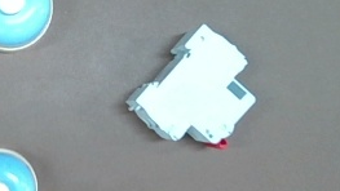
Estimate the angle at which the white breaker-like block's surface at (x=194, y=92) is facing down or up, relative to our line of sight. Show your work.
Normal (right, down, forward): (0.28, -0.03, -0.96)
Result: Up by 2 degrees
